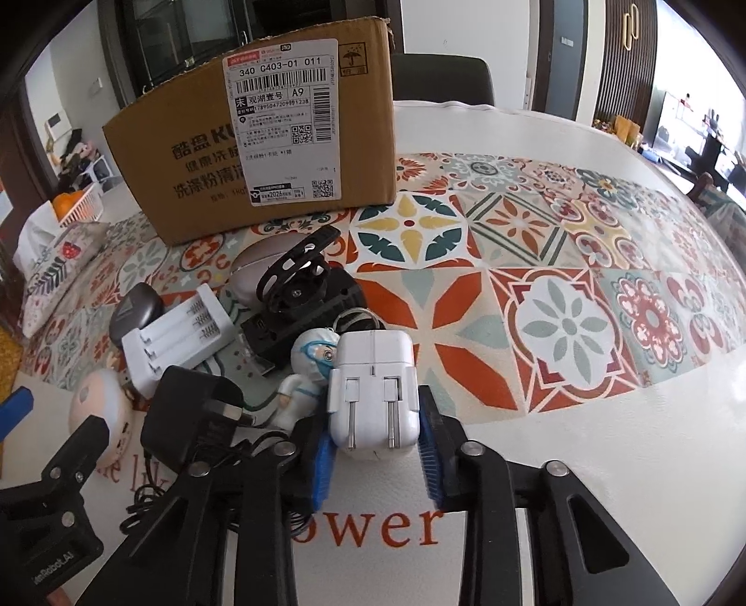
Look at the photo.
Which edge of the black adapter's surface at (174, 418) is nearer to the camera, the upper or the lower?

Lower.

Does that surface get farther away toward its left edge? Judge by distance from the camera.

Yes.

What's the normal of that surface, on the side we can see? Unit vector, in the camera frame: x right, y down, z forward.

[-0.14, -0.63, -0.76]

